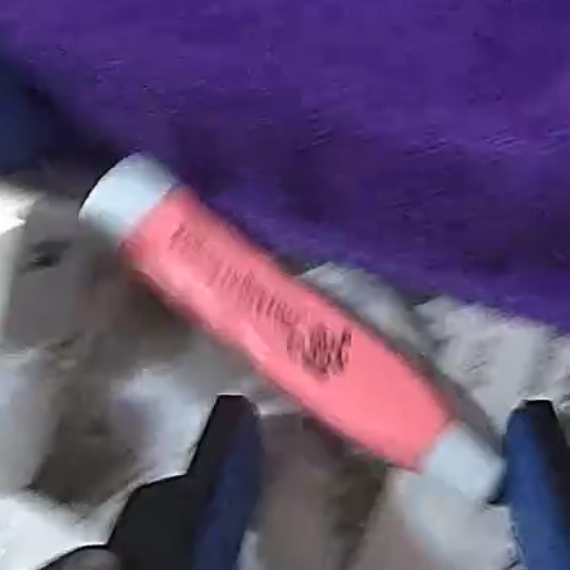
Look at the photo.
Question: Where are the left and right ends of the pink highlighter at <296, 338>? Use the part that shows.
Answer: <100, 179> and <499, 489>

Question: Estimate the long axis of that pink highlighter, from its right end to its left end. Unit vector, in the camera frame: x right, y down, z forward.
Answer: x=-0.76, y=-0.58, z=0.29

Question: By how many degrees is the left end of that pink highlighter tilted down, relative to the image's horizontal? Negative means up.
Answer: -38

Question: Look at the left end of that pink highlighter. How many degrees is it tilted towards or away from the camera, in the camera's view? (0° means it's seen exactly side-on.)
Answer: 16 deg away from the camera

